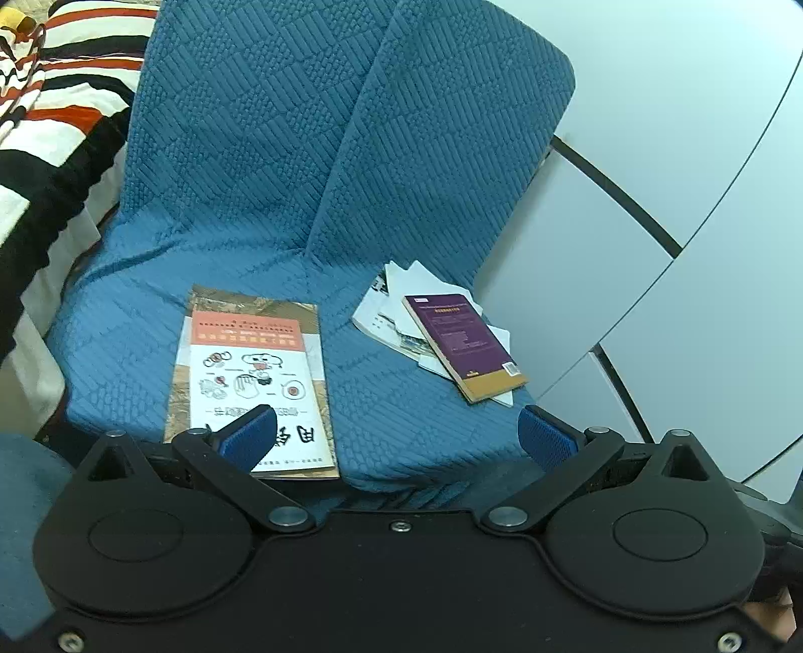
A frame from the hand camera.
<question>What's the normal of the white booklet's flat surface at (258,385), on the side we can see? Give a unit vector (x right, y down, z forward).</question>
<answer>x=0.42, y=-0.67, z=-0.61</answer>
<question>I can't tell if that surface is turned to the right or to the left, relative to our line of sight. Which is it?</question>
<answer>To the right</answer>
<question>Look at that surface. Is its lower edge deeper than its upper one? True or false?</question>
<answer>False</answer>
